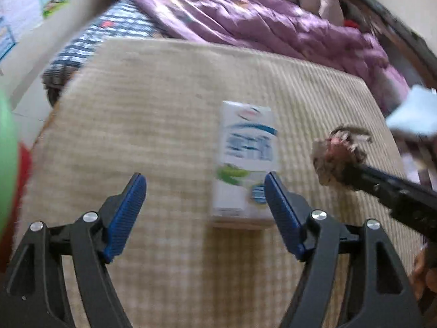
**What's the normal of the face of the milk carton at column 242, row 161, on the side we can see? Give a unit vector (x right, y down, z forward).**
(0.15, -0.43, -0.89)

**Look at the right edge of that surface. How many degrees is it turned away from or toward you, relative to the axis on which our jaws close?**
5° away from me

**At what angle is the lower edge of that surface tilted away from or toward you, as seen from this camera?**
27° toward me

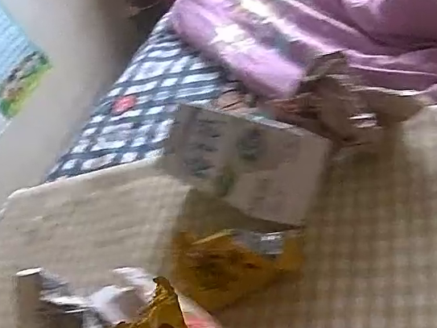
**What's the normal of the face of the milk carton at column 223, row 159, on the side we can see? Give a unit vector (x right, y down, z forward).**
(-0.75, -0.18, -0.64)

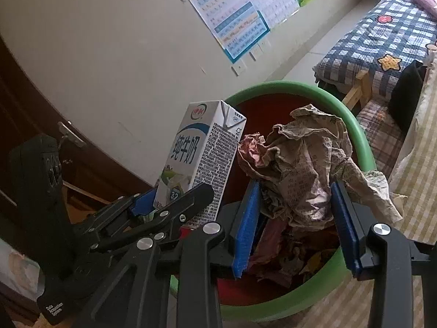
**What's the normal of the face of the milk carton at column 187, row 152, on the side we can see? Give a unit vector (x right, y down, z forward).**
(-0.69, -0.29, -0.67)

